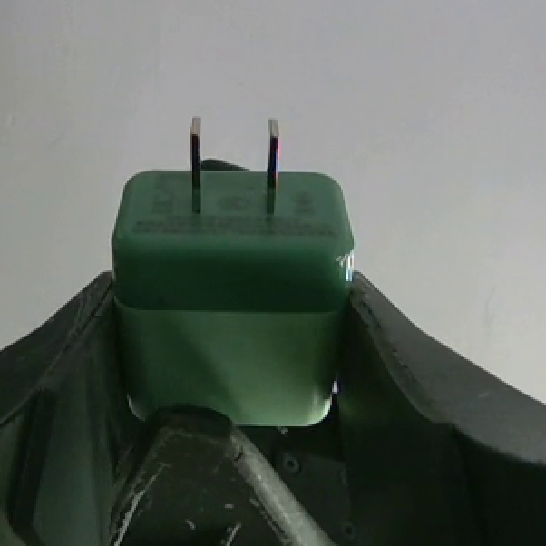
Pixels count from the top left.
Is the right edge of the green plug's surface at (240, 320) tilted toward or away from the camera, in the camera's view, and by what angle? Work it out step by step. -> Normal (right, down, forward): (0.05, 0.62, -0.78)
Result: Away by 1 degree.
